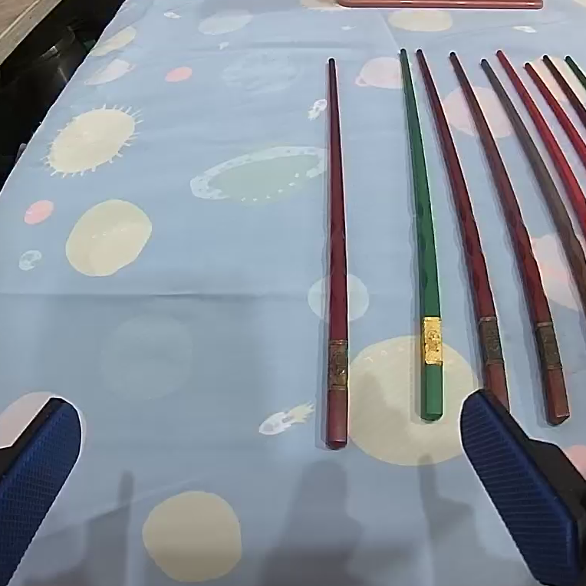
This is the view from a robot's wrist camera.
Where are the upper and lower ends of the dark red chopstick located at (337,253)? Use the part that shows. (330,58) and (336,448)
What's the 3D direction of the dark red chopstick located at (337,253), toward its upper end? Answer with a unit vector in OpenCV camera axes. (0.04, -0.86, 0.52)
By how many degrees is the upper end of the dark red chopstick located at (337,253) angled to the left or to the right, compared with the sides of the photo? Left by 1°
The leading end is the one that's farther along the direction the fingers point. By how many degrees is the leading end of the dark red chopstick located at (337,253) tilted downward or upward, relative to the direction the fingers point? Up by 40°
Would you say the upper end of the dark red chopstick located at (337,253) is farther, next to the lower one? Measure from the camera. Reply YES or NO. YES
